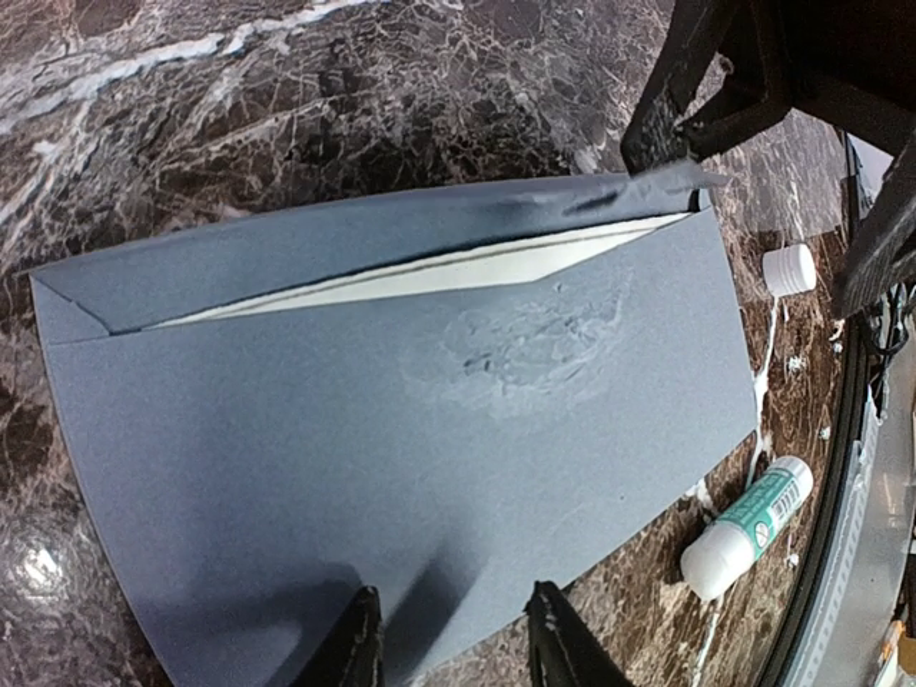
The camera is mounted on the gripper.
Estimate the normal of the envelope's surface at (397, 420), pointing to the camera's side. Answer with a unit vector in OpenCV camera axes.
x=0.50, y=-0.10, z=-0.86
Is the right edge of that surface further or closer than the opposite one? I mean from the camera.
further
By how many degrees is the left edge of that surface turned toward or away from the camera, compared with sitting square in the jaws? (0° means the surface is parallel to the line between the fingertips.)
29° toward
